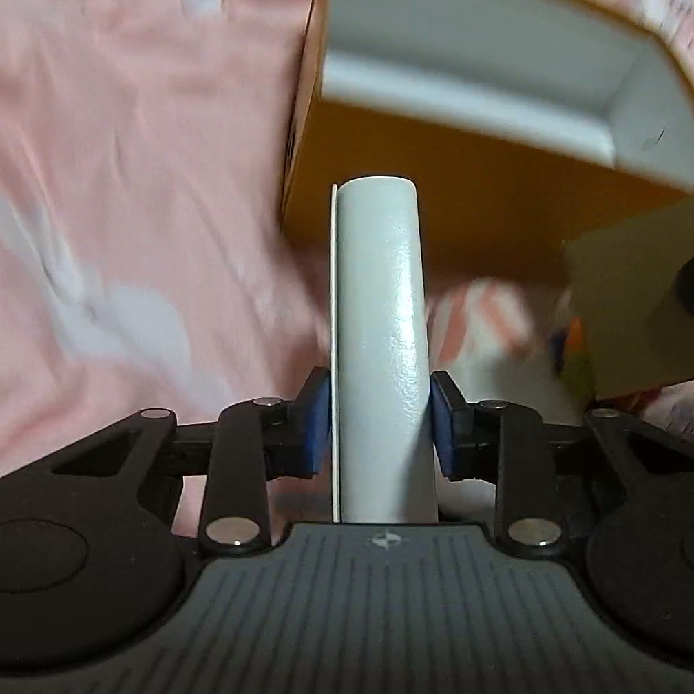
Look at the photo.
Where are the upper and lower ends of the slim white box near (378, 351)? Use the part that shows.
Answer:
(374, 175) and (384, 527)
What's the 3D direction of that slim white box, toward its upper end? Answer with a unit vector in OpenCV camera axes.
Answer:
[0.00, -0.96, 0.29]
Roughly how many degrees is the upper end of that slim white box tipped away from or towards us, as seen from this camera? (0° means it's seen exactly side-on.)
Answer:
away by 18 degrees
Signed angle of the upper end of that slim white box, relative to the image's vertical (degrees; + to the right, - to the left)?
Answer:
-2
